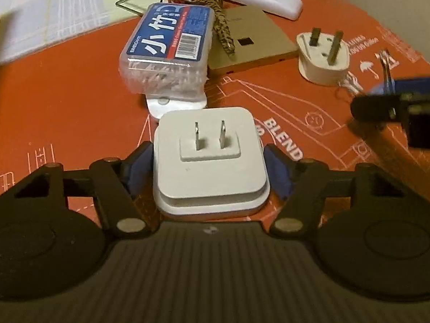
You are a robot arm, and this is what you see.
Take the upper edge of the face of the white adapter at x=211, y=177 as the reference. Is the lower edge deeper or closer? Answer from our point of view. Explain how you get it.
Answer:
Normal (right, down, forward): [0.03, -0.46, -0.89]
Result: closer
